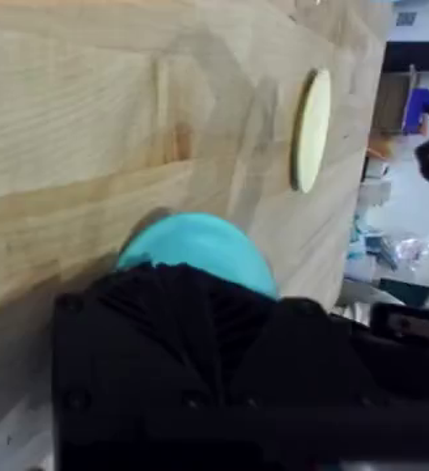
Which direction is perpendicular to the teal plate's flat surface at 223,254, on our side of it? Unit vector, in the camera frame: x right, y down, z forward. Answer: (0.72, -0.04, -0.70)
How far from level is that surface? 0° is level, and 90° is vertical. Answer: 29 degrees
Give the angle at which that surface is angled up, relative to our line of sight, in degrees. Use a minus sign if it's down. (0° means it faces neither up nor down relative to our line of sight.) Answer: 1
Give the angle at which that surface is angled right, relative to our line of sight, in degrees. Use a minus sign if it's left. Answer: 47
